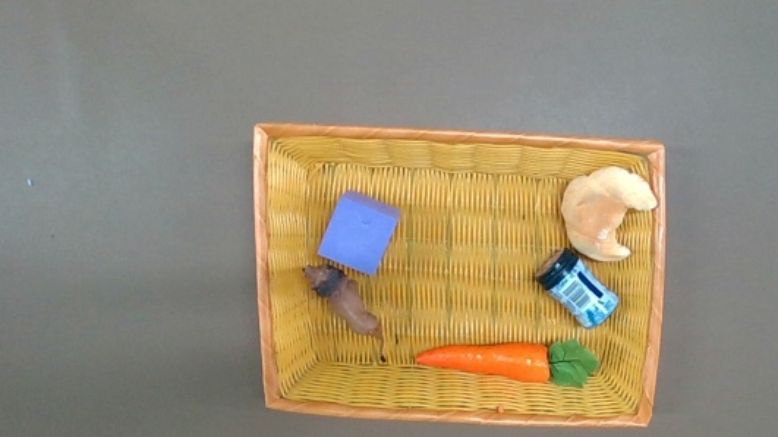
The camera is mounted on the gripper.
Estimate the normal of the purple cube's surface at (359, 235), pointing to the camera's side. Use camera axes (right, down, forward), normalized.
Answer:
(-0.07, 0.09, -0.99)
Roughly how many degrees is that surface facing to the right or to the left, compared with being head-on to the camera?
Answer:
7° to the left
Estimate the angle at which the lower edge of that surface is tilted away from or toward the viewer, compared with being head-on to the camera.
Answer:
7° away from the viewer
